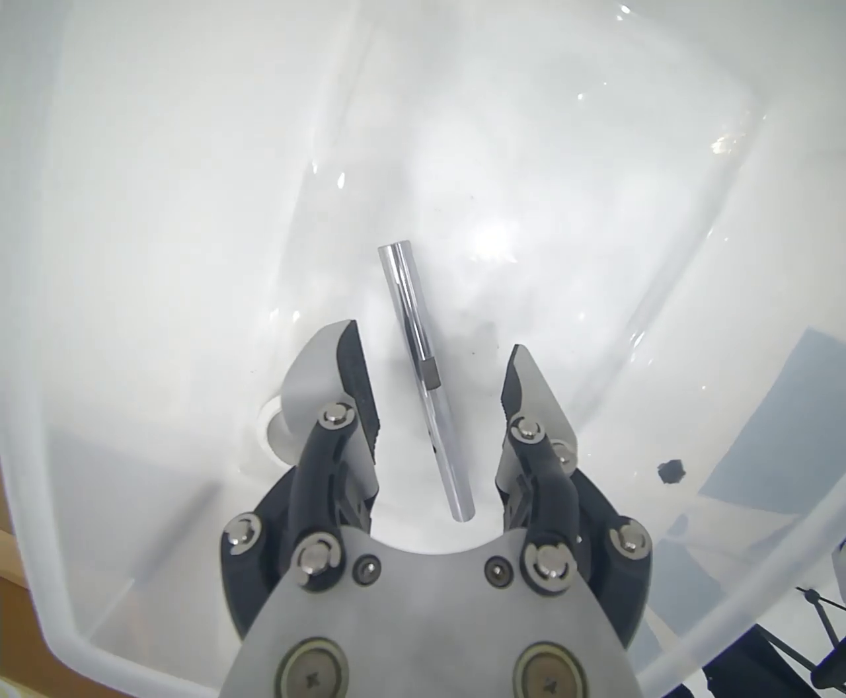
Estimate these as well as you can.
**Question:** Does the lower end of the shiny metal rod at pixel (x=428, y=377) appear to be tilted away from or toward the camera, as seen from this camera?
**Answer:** Away.

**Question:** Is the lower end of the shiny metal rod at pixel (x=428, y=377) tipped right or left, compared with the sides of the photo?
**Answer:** Right.

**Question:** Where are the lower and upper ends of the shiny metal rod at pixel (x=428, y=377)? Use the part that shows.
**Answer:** (x=467, y=520) and (x=392, y=243)

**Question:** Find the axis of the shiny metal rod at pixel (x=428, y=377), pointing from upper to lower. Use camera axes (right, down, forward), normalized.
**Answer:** (0.25, 0.93, 0.28)

